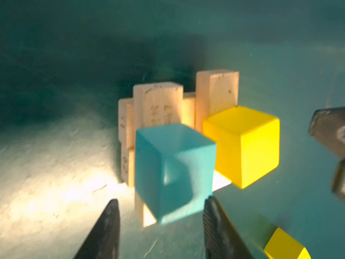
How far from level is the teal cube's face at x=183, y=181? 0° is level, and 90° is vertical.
6 deg
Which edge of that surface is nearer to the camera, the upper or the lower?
upper
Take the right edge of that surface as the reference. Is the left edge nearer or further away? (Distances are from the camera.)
nearer
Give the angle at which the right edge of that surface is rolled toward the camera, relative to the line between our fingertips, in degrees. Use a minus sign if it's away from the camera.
-24
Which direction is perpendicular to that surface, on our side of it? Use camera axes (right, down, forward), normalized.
(0.46, 0.28, -0.84)
